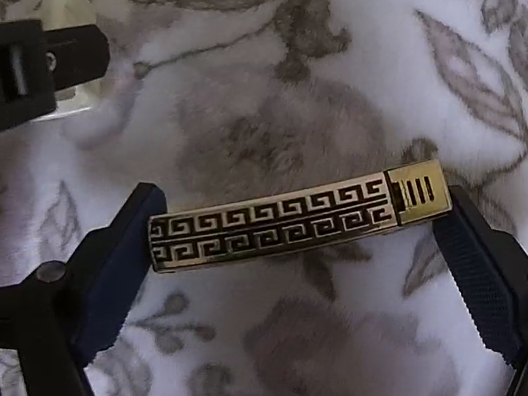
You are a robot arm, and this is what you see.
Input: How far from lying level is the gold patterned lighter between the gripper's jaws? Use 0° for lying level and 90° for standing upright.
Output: 7°.
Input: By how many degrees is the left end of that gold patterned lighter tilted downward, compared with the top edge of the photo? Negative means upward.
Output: 12
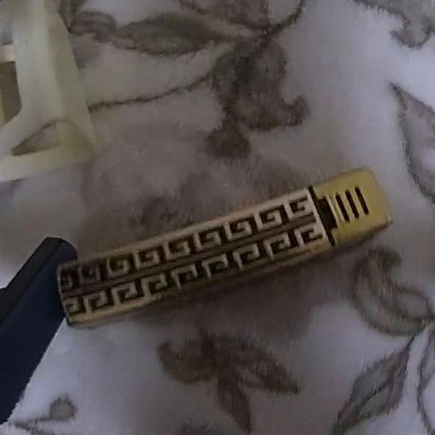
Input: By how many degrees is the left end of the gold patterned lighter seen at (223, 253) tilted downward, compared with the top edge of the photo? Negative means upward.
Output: 18
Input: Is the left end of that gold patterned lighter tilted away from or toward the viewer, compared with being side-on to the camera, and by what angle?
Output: Away by 3°.
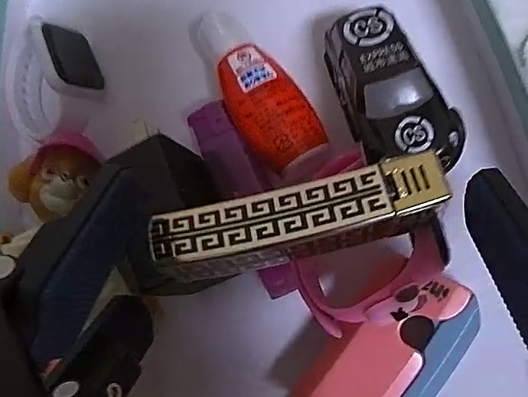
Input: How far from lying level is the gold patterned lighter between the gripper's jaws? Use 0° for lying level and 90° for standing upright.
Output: 6°.
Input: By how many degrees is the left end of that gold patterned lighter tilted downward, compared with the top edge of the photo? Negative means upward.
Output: 14
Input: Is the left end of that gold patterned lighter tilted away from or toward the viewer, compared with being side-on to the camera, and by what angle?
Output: Away by 4°.
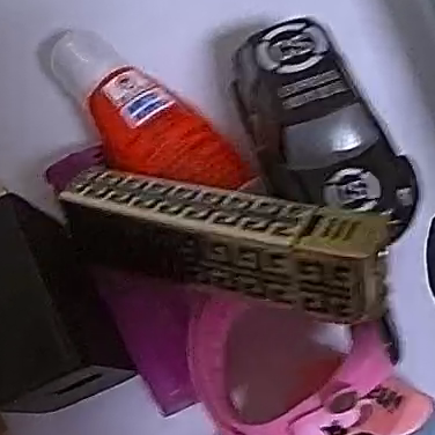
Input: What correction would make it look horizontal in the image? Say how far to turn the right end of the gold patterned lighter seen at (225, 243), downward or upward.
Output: Turn it up by 12°.
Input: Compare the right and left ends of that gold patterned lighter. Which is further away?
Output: Left.
